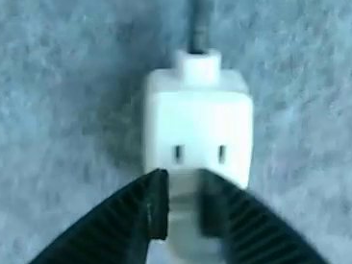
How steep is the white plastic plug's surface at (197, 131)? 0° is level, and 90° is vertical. 3°
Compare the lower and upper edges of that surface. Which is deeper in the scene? Lower
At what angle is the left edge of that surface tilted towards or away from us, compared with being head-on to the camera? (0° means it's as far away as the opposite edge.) 0°
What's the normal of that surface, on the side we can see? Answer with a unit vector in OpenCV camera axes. (-0.05, 0.41, -0.91)
